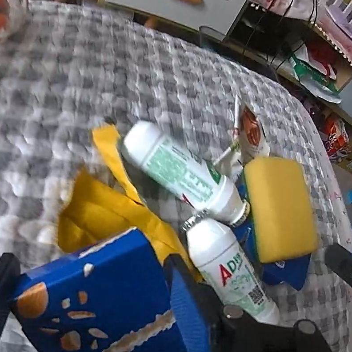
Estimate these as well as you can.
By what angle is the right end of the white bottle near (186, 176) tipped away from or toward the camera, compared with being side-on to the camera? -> Away from the camera by 10 degrees.
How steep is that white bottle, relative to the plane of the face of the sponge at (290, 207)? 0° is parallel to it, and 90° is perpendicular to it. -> 1 degree.
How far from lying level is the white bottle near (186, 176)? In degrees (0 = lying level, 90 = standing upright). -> 1 degree.
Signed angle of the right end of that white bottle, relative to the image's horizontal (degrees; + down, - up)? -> 37
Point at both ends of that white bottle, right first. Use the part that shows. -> (243, 221) and (126, 134)
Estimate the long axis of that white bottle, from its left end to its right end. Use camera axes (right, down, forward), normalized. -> (0.81, 0.58, 0.13)
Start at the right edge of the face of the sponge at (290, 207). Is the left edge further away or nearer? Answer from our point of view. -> Nearer.
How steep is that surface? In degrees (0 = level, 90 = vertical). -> 6 degrees.
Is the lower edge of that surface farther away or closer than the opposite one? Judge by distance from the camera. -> Closer.
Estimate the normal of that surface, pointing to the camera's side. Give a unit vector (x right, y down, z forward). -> (0.42, -0.41, -0.81)
